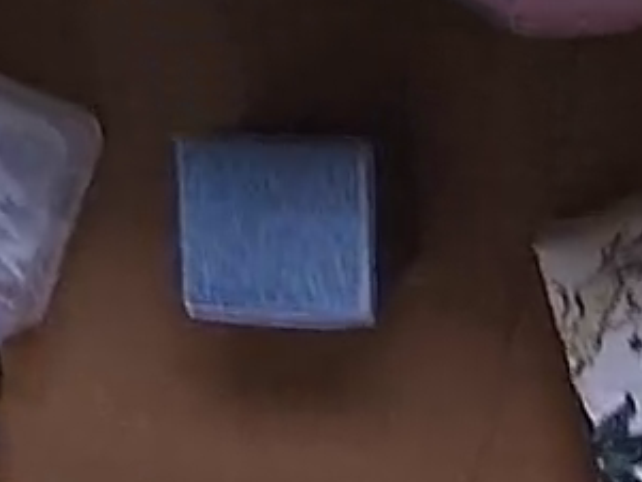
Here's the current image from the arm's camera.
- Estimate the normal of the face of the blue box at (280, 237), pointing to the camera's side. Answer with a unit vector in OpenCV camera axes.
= [-0.26, 0.19, -0.95]
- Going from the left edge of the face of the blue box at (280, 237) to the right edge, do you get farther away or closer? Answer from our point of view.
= closer
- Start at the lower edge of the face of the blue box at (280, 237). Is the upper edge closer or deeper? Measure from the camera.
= closer
